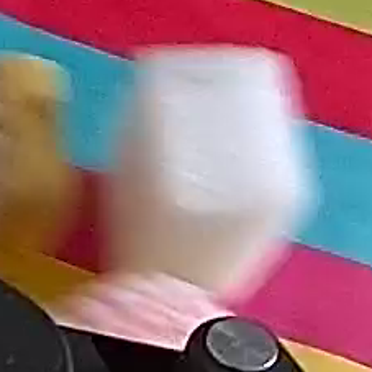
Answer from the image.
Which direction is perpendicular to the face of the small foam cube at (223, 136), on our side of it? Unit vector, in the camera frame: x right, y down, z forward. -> x=0.32, y=-0.47, z=-0.82
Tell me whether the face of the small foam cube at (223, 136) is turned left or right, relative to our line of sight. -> Right
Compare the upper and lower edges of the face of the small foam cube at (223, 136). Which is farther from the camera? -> Upper
